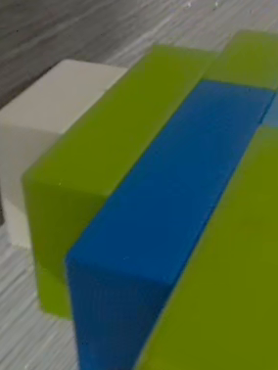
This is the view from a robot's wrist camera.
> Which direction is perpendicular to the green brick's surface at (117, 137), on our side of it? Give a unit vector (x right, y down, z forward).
[-0.11, -0.80, -0.59]
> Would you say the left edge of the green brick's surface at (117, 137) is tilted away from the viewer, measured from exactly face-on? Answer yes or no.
yes
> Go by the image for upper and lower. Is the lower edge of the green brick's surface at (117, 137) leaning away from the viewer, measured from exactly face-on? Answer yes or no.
no
